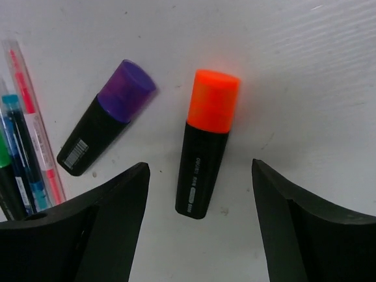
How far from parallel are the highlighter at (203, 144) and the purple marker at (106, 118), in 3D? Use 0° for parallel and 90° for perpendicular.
33°
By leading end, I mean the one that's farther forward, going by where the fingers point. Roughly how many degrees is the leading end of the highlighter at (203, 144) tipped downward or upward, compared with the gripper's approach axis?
up by 67°
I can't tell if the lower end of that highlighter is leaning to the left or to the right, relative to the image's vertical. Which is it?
left
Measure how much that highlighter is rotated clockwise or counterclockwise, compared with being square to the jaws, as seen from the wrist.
CW by 12°
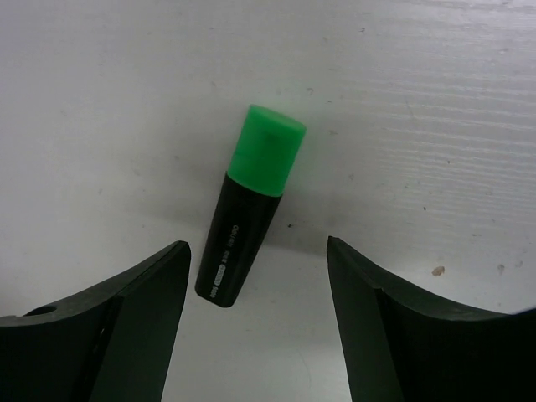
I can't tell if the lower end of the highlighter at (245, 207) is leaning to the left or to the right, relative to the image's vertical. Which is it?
left
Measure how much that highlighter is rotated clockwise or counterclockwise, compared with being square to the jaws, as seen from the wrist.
CW by 21°
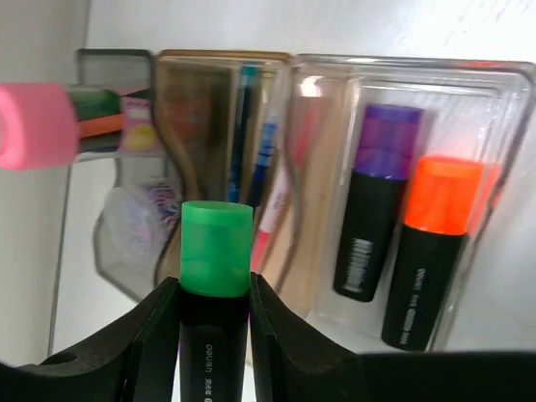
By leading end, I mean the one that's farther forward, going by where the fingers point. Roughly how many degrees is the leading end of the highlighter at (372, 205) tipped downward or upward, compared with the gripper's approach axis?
up by 67°
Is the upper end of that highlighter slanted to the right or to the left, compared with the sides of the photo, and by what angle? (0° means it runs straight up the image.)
right by 13°
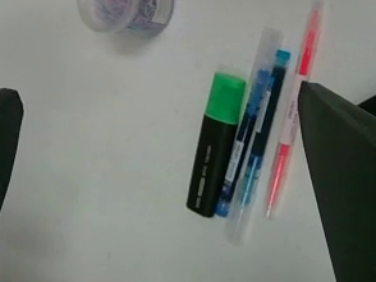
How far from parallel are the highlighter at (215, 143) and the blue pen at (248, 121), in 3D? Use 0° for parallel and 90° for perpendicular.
5°
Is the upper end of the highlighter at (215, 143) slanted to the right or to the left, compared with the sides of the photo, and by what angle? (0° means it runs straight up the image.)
right by 14°
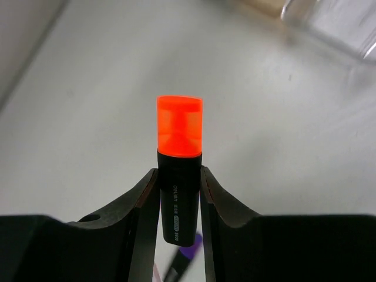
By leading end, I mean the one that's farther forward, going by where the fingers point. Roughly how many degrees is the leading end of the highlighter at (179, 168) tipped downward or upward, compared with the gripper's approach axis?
up by 59°
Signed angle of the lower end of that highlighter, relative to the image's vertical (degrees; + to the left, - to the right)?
-1
